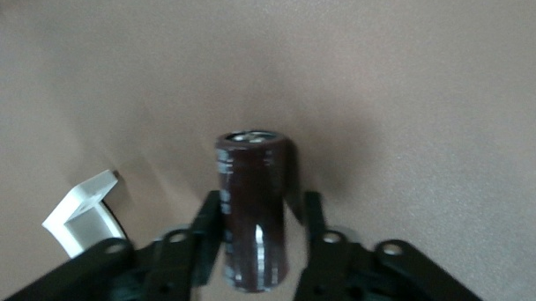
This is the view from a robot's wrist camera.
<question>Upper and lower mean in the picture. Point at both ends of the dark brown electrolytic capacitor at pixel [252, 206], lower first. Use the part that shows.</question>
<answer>[258, 292] and [247, 131]</answer>
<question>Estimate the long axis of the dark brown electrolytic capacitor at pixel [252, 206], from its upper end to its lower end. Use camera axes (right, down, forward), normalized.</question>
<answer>[0.06, 0.97, 0.25]</answer>
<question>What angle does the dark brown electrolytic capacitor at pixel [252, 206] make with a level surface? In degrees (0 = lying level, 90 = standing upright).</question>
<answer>0°</answer>
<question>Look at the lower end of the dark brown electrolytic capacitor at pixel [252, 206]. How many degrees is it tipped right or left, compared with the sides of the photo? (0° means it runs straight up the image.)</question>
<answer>Right by 4°</answer>
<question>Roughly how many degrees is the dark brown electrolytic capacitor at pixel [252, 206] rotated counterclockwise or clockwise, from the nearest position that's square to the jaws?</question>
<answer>Counterclockwise by 2°</answer>
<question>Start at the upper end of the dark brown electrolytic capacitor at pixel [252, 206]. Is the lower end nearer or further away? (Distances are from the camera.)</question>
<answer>Further away</answer>
